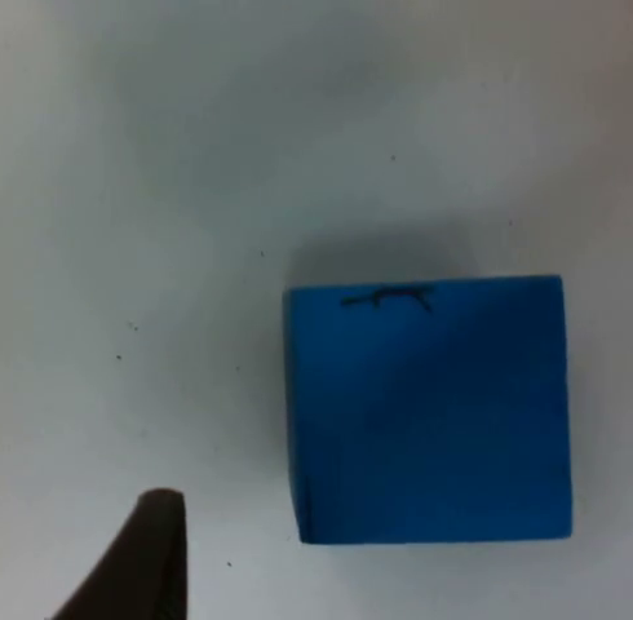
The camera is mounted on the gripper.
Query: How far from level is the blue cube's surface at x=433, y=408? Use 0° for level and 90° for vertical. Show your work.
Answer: Normal (right, down, forward): x=0.07, y=-0.04, z=-1.00
Up: x=0.08, y=-0.02, z=-1.00
Result: 1°
